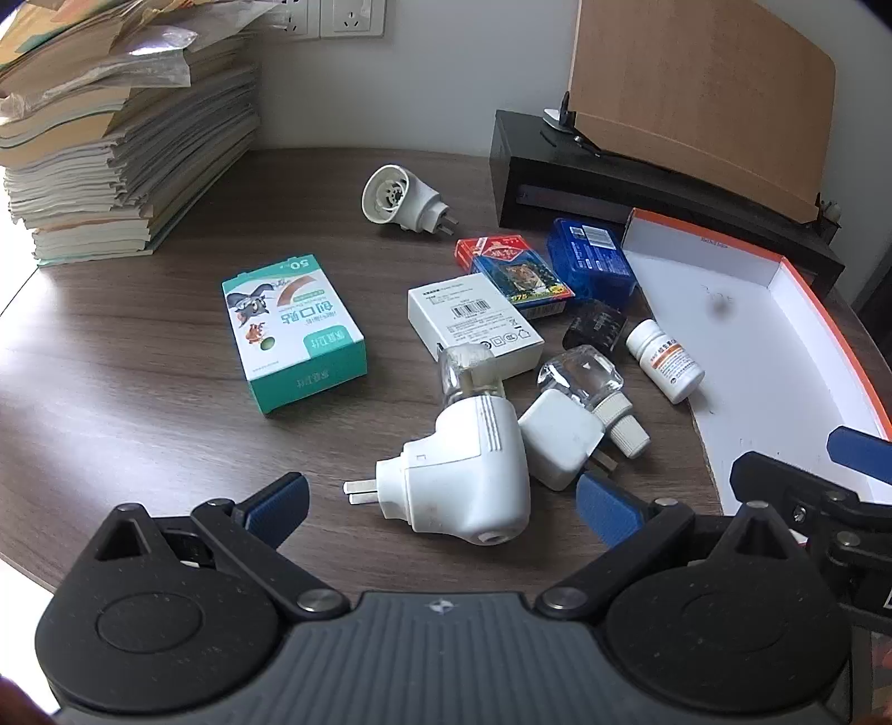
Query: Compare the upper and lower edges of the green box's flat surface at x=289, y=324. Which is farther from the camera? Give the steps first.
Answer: Normal (right, down, forward): x=0.10, y=-0.66, z=-0.74
Result: the upper edge
